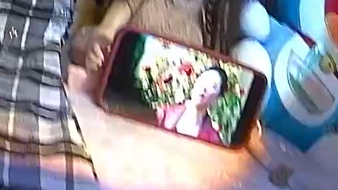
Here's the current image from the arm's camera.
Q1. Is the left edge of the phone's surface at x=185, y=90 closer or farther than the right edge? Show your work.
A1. Normal (right, down, forward): x=0.32, y=0.23, z=-0.92
Result: Closer.

